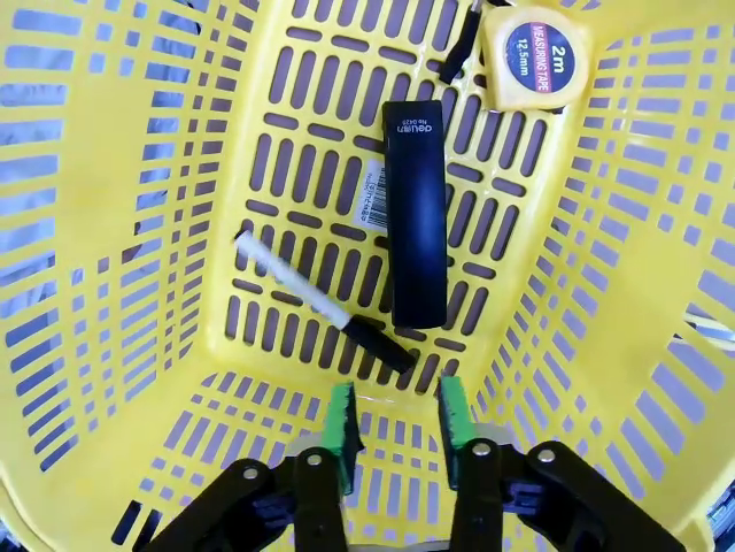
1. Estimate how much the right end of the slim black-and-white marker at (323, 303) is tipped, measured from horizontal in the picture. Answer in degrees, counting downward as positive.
38
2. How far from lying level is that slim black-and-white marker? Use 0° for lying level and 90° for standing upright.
6°.
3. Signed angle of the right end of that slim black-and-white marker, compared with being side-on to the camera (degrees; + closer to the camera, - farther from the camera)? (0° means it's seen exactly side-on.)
0
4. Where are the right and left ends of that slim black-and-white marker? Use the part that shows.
(410, 369) and (237, 236)
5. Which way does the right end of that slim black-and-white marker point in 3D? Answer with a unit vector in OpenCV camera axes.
x=0.79, y=0.61, z=0.04
